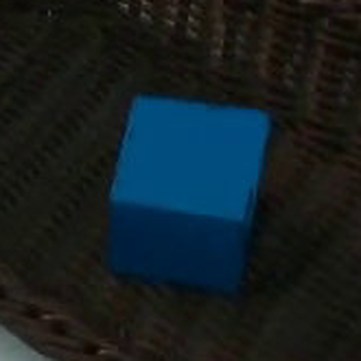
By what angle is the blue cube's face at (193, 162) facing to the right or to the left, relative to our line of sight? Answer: to the right by 4 degrees
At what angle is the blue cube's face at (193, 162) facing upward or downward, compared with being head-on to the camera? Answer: upward by 37 degrees
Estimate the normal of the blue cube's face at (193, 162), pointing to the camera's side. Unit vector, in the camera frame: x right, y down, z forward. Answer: x=0.04, y=-0.59, z=-0.81
